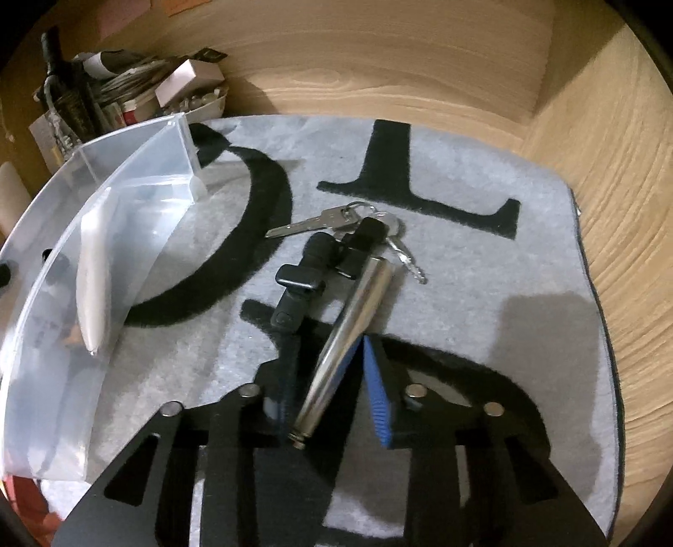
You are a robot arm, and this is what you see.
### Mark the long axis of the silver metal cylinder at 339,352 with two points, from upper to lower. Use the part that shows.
381,257 and 293,444

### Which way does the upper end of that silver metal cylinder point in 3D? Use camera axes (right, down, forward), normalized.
[0.41, -0.80, 0.44]

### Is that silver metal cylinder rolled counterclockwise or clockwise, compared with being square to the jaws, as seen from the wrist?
clockwise

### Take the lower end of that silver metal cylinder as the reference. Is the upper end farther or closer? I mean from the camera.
farther

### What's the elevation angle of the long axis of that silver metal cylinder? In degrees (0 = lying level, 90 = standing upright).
5 deg

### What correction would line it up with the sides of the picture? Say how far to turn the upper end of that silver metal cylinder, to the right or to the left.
turn it to the left by 25 deg

